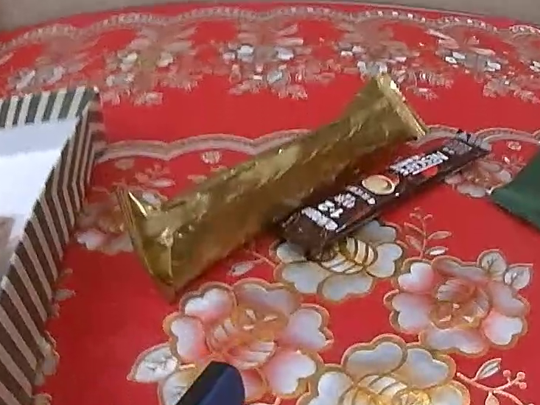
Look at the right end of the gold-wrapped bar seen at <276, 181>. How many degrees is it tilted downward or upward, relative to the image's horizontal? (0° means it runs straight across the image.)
Upward by 31°.
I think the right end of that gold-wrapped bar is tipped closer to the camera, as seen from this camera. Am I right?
Nope.
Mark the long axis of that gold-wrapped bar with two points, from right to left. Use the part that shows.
<414, 104> and <144, 267>
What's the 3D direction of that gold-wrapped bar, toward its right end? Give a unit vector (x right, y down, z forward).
x=0.74, y=-0.46, z=0.48
